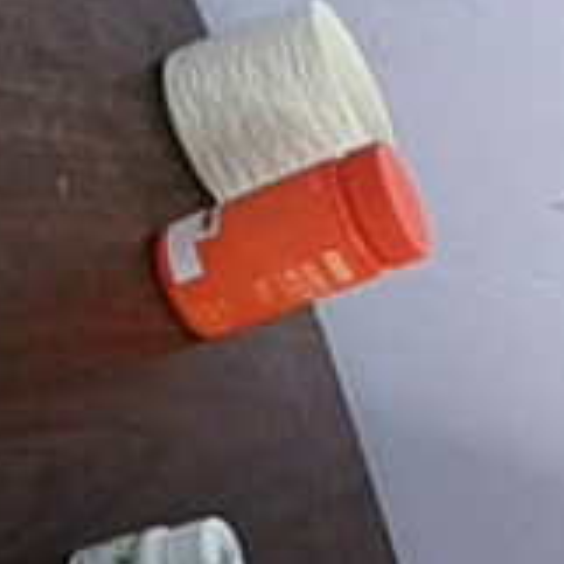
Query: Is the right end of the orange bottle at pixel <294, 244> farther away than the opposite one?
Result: no
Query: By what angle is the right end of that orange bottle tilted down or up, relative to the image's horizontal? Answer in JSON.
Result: {"direction": "up", "degrees": 23}
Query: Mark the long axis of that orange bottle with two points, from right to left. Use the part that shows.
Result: <419, 193> and <170, 296>
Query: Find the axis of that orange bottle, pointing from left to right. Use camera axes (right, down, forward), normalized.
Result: [0.88, -0.36, -0.32]
